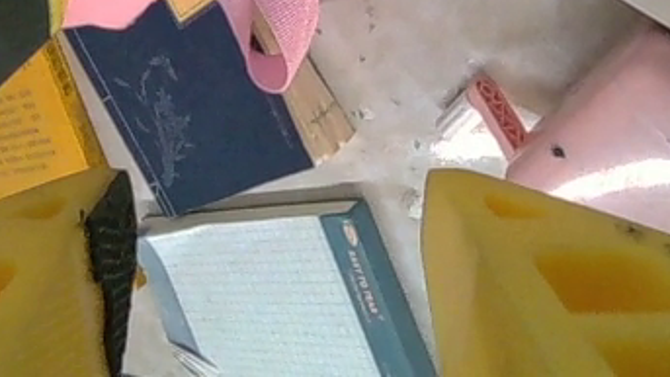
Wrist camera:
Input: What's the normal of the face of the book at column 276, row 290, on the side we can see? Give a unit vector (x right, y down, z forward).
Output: x=-0.48, y=0.51, z=-0.71
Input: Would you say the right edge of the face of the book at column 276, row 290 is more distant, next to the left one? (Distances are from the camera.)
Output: Nope
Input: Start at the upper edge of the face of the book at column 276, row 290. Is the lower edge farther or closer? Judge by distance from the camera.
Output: Farther
